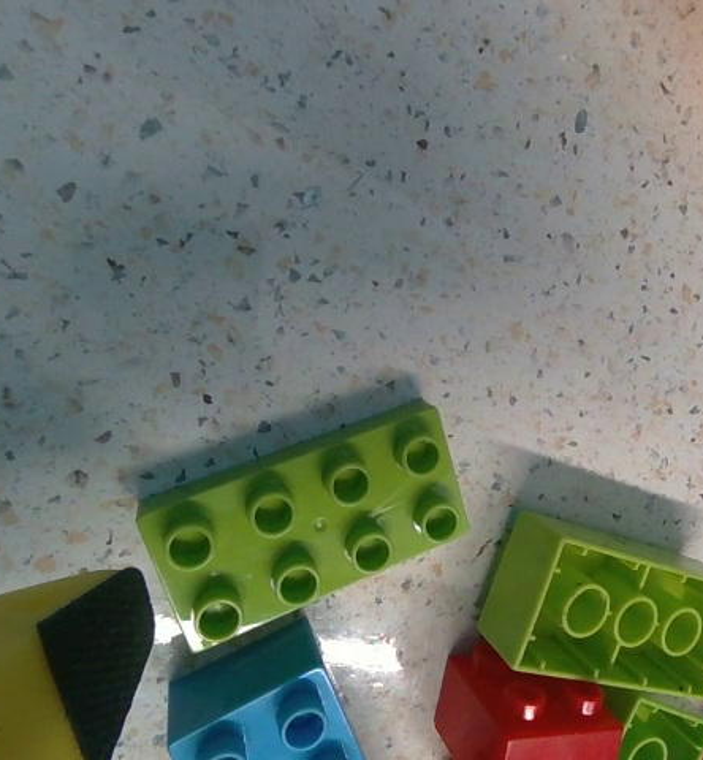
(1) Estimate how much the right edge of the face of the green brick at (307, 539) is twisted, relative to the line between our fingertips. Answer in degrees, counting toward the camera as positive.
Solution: -23
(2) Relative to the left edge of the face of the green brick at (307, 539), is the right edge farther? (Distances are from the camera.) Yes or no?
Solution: Yes.
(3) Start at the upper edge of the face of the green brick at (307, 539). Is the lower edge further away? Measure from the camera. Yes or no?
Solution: Yes.
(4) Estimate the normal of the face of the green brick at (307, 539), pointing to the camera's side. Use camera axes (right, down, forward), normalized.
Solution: [0.24, 0.10, -0.97]
